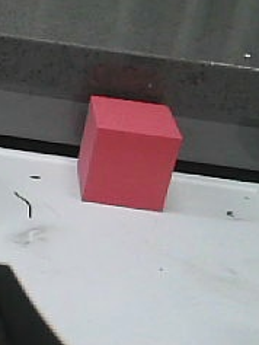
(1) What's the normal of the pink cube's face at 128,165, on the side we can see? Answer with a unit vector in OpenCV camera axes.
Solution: (0.08, 0.48, -0.87)
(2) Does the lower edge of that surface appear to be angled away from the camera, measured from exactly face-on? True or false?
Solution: true
